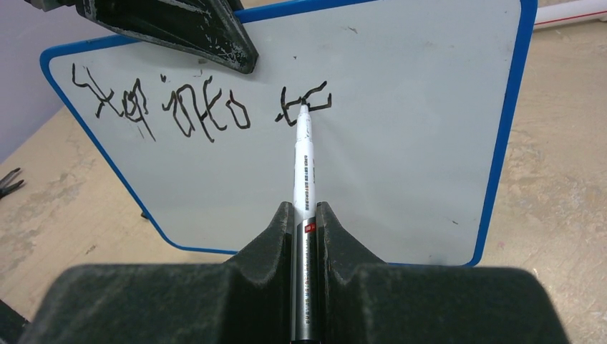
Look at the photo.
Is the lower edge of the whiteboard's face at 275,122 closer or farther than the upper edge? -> Farther
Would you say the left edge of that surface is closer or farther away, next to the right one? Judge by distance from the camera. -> Farther away
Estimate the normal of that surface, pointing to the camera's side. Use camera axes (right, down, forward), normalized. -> x=-0.22, y=0.60, z=-0.77
